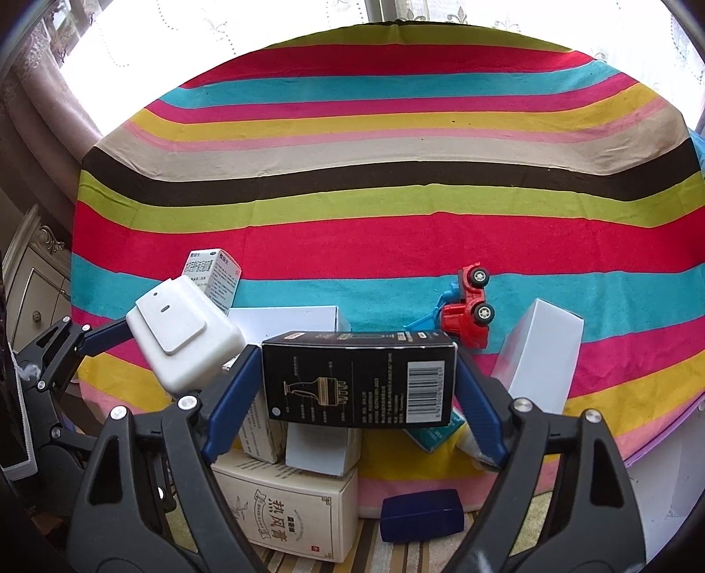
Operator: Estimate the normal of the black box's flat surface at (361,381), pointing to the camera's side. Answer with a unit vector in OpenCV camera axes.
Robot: x=-0.17, y=-0.06, z=-0.98
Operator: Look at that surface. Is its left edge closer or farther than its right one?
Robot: Farther
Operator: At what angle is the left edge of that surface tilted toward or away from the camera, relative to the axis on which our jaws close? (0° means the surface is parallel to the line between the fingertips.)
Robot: 9° away
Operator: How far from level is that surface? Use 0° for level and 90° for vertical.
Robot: 24°
